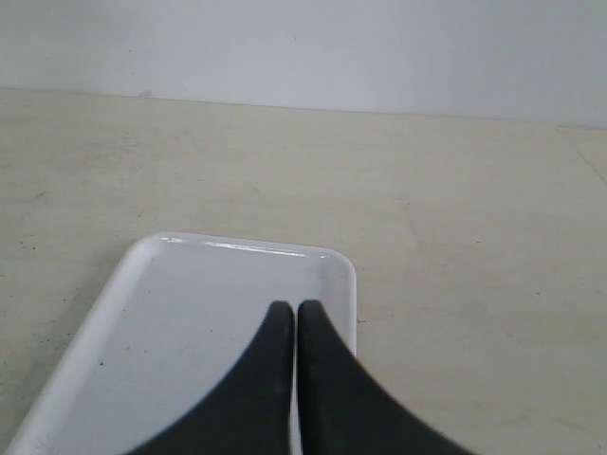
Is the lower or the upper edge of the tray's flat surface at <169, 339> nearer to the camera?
Lower
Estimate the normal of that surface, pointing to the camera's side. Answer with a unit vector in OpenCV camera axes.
x=0.06, y=-0.77, z=-0.63
